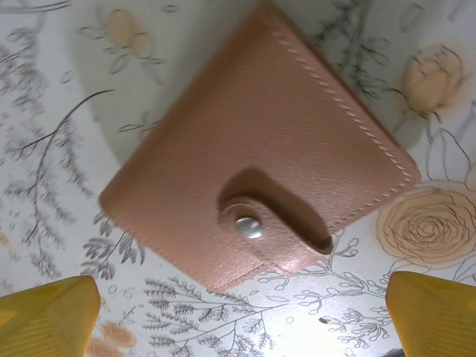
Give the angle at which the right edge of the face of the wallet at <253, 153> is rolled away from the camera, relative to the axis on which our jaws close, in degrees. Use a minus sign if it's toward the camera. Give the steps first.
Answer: Normal (right, down, forward): (-0.19, 0.53, -0.83)
Line between the fingertips: (1.00, -0.02, -0.01)
Result: -11
